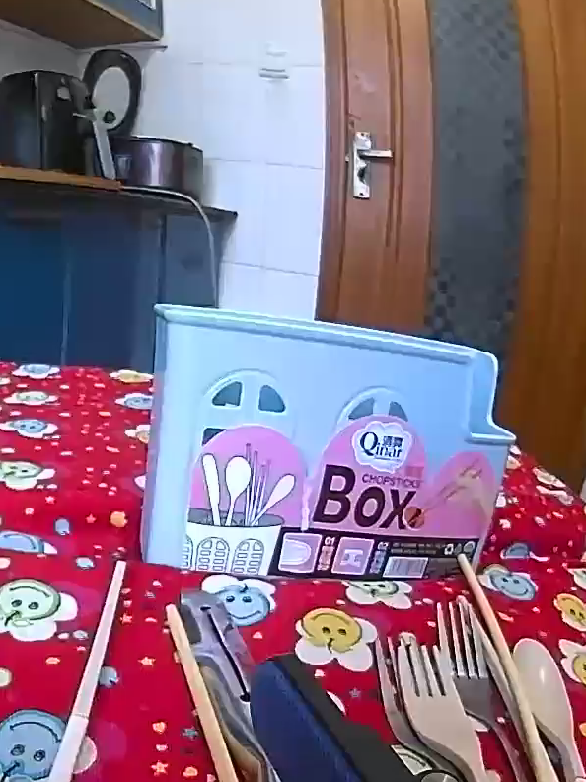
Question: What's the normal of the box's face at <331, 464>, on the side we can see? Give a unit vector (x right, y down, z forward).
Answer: (0.30, 0.20, -0.93)

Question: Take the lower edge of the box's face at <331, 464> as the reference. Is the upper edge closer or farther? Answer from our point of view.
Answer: Closer.

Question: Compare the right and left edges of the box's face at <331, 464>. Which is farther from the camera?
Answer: The right edge.

